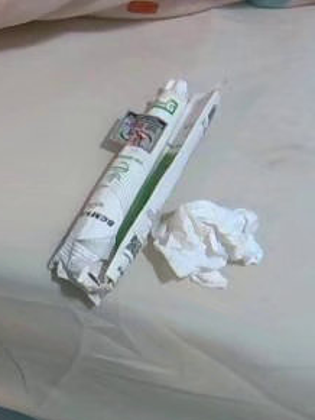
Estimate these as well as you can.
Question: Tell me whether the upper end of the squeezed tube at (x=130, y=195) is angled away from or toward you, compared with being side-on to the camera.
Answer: Away.

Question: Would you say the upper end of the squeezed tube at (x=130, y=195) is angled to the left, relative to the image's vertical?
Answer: Nope.

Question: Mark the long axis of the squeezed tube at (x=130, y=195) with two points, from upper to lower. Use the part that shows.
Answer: (x=194, y=81) and (x=74, y=295)

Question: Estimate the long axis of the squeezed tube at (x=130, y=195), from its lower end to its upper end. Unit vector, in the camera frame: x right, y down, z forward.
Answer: (0.35, -0.75, 0.56)

